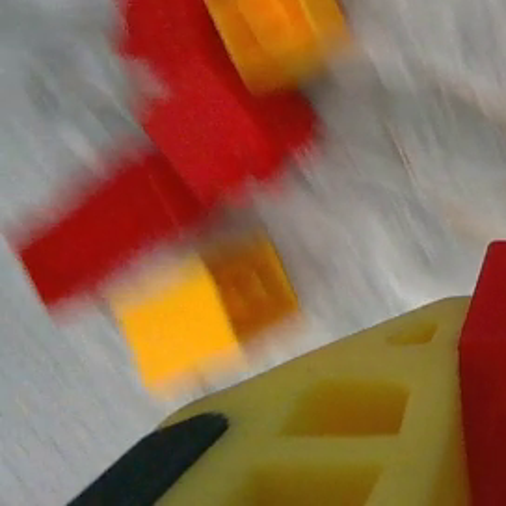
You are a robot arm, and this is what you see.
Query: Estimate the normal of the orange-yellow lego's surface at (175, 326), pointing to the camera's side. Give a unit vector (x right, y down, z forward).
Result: (-0.63, 0.20, -0.75)
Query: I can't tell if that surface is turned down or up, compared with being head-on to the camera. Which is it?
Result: down
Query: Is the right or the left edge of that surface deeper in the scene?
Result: left
